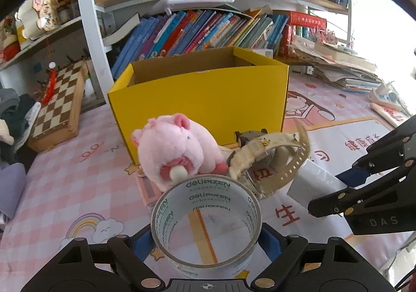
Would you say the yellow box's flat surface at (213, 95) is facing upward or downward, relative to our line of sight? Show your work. Normal (right, down, forward): [0.23, 0.57, -0.79]
Result: down
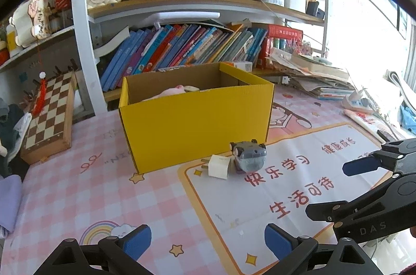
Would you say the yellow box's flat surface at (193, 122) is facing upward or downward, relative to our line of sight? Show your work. Normal (right, down, forward): [0.35, 0.50, -0.79]
Result: down
